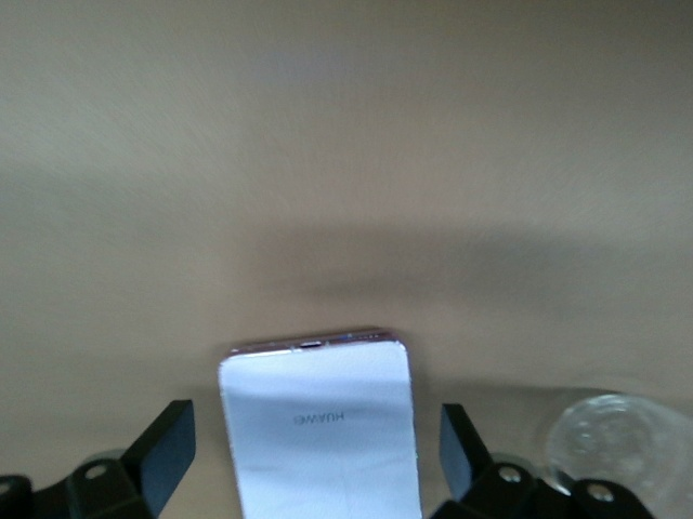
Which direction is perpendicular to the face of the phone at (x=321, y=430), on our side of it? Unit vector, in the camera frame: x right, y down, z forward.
x=0.06, y=0.15, z=-0.99
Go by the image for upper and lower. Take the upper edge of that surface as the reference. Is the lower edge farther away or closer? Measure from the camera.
farther away
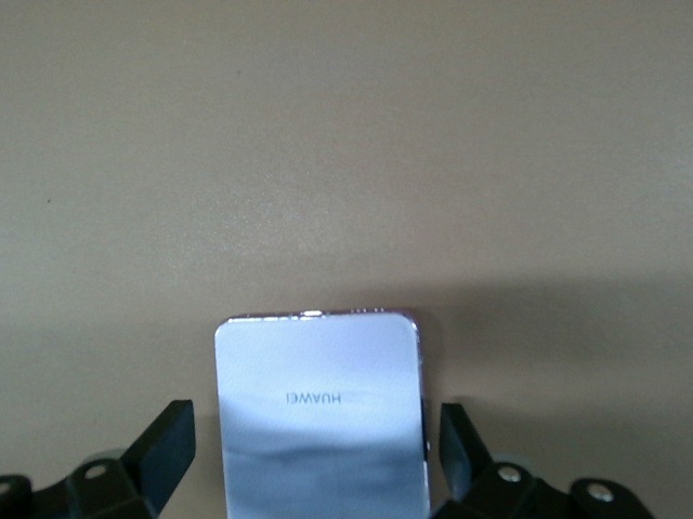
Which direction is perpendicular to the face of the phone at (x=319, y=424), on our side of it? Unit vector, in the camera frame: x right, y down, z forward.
x=-0.14, y=-0.01, z=-0.99
